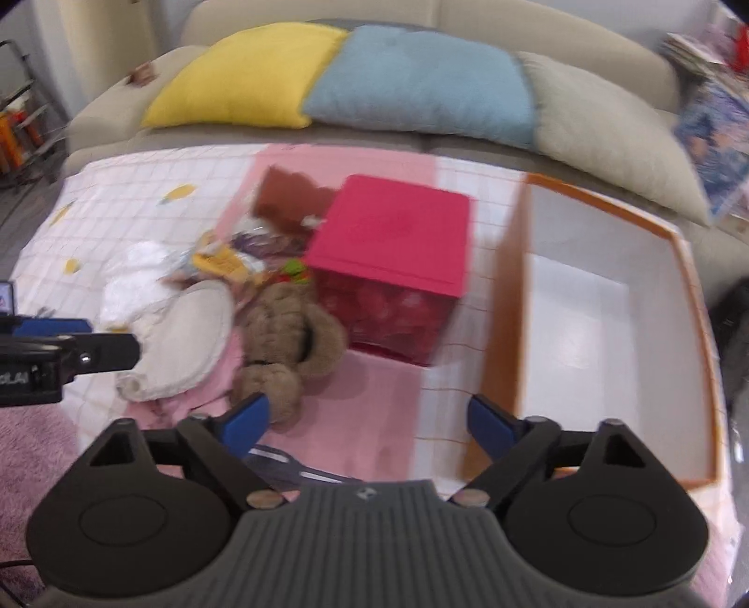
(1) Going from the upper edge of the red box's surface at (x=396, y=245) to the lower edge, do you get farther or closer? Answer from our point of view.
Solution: Closer.
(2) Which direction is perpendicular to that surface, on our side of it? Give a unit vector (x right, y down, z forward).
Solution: [0.02, -0.54, -0.84]
